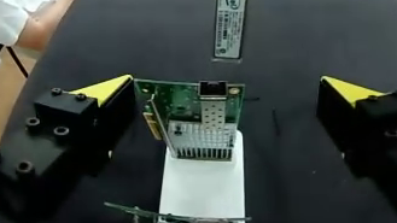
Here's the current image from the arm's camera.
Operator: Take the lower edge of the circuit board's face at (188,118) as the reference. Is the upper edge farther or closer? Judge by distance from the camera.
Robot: Closer.
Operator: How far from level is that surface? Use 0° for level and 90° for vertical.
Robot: 85 degrees.
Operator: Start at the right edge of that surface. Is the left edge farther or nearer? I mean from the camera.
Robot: Farther.
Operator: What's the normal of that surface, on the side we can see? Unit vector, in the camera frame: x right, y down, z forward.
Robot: (-0.12, 0.84, -0.53)
